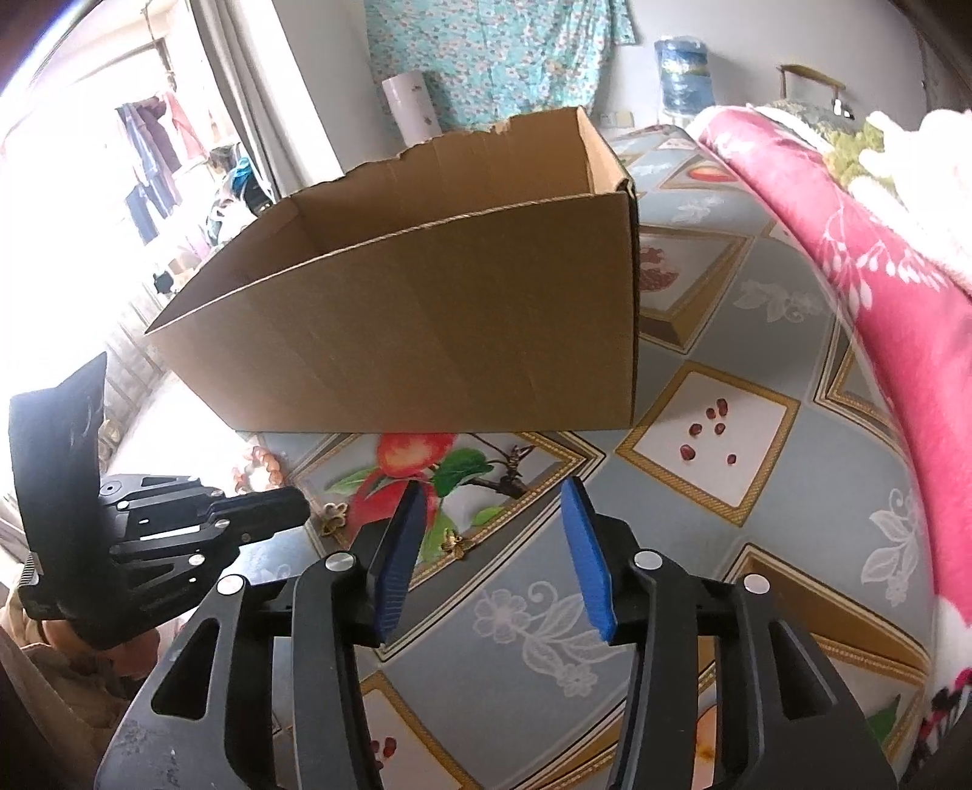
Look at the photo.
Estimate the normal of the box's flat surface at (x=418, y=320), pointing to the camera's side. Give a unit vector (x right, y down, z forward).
(-0.15, 0.80, -0.58)
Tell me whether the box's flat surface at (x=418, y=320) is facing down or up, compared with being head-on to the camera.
down
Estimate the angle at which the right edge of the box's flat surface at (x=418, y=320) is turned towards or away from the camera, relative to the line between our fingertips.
towards by 8°
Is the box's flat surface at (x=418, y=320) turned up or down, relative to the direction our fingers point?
down
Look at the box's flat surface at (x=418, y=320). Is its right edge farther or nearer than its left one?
nearer
